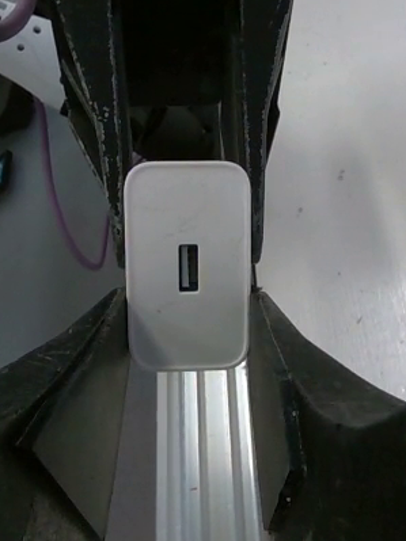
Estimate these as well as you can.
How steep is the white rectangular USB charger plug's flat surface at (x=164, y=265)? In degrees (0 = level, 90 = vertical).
54°
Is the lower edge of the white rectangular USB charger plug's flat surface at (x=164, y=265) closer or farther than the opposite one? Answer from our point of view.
Farther
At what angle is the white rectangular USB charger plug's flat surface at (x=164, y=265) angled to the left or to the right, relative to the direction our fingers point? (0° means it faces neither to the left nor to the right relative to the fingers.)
5° to the right
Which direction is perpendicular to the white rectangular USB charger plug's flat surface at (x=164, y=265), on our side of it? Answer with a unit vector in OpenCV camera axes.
x=0.04, y=0.19, z=-0.98
